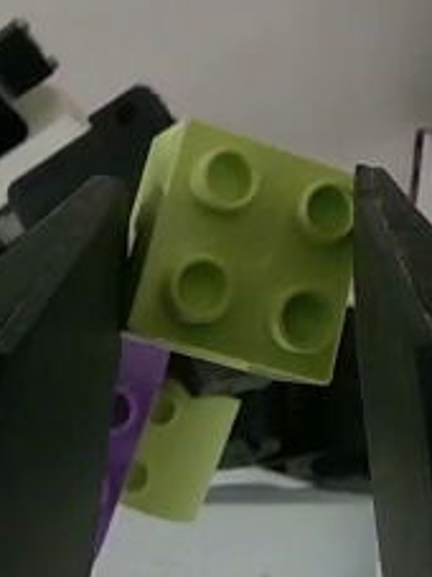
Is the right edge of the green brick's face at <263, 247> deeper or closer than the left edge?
Deeper.

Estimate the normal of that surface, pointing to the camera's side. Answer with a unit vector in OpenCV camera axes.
(0.22, -0.01, -0.98)

